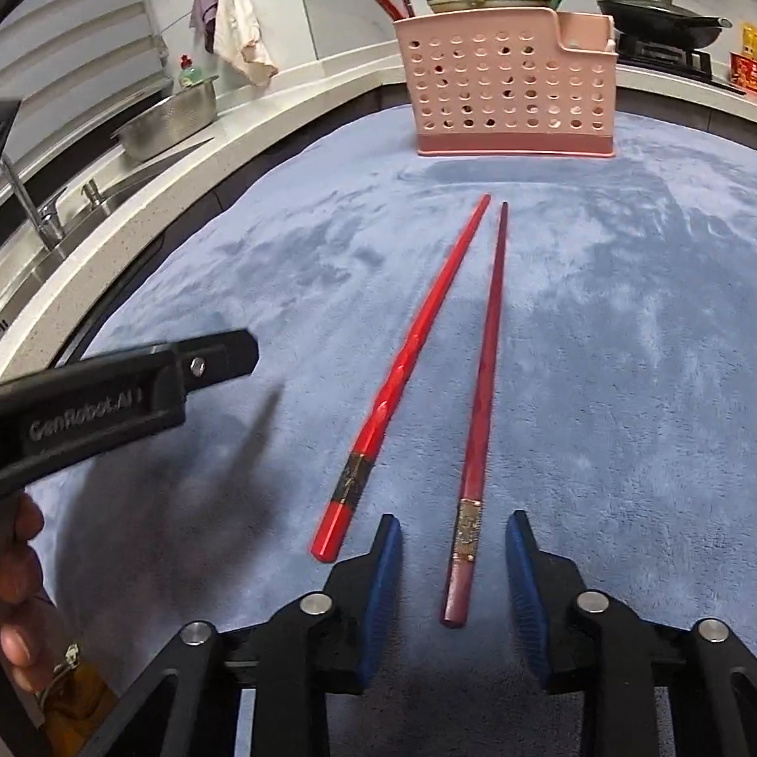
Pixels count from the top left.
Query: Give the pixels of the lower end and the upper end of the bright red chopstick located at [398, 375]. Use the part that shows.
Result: [320, 561] and [488, 194]
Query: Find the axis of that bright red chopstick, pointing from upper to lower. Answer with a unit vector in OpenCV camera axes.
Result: [-0.37, 0.77, -0.52]
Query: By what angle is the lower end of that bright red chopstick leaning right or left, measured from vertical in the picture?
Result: 25° left
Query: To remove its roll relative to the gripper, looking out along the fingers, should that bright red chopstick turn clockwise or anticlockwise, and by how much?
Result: turn it 22° anticlockwise
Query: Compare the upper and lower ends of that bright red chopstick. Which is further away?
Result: the upper end
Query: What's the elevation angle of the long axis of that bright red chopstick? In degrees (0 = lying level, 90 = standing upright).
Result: 0°
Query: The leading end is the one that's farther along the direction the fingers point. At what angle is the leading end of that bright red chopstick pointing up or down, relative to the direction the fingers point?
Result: 45° up
